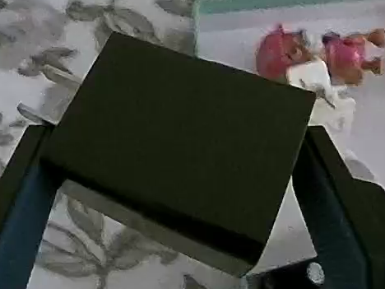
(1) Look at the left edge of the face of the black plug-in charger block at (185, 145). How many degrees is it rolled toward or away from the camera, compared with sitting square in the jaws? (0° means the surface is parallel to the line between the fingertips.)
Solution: Away by 3 degrees.
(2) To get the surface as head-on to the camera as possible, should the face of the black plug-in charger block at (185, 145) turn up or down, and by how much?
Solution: Turn it down by 21 degrees.
